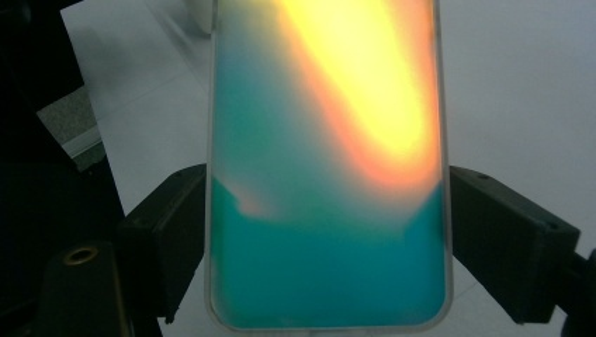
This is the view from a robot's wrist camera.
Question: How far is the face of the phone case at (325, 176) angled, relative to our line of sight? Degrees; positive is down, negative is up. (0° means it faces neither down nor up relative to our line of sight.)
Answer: -4

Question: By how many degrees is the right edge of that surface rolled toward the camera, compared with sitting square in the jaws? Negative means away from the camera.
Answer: 1

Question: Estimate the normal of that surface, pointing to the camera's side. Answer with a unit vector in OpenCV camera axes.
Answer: [-0.01, -0.09, -1.00]

